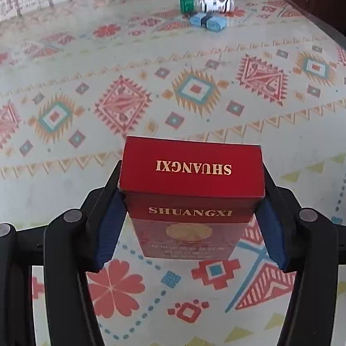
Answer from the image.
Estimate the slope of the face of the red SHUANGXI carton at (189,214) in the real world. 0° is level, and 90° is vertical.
83 deg
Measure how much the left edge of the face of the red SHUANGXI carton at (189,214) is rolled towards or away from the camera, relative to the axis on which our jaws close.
away from the camera by 2 deg
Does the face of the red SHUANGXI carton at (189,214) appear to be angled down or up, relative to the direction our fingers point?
down
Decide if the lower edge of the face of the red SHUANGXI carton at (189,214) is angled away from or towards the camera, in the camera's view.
away from the camera
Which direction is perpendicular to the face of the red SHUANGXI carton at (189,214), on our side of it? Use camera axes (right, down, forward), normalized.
(-0.09, 0.81, -0.59)
